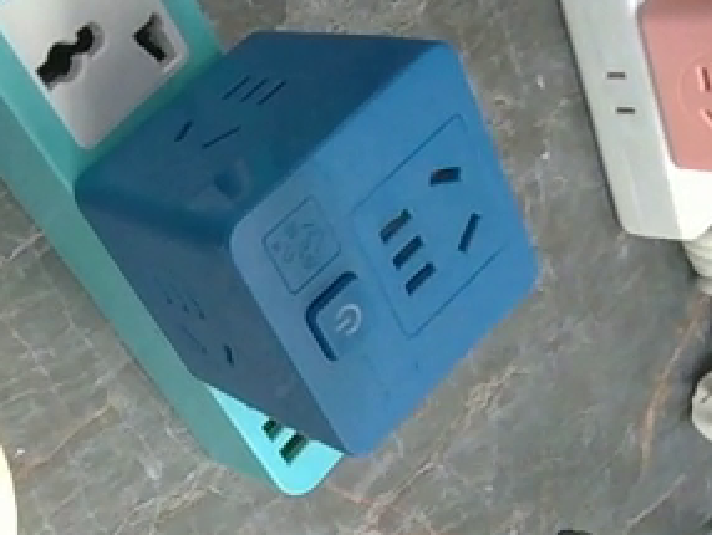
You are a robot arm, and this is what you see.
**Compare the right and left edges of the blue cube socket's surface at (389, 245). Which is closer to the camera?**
The left edge

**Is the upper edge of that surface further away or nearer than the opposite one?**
Nearer

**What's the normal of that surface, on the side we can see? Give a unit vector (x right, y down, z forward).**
(0.63, 0.18, -0.75)

